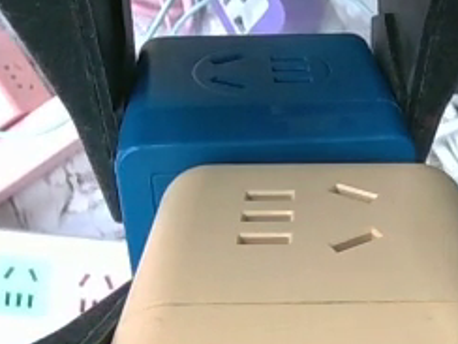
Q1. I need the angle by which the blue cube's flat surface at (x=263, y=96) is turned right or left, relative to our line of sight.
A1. Left by 4 degrees

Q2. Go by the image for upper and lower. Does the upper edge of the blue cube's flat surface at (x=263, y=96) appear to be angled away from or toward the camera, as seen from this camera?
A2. Away from the camera

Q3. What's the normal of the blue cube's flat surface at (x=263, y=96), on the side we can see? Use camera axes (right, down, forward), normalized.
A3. [-0.06, -0.84, -0.54]

